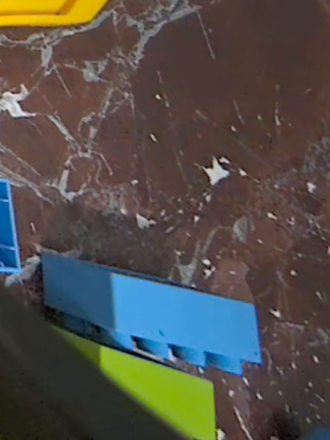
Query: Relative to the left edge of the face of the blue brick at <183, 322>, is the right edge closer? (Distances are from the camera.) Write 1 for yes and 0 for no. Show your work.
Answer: Normal (right, down, forward): x=0.77, y=0.06, z=-0.64
Result: 0
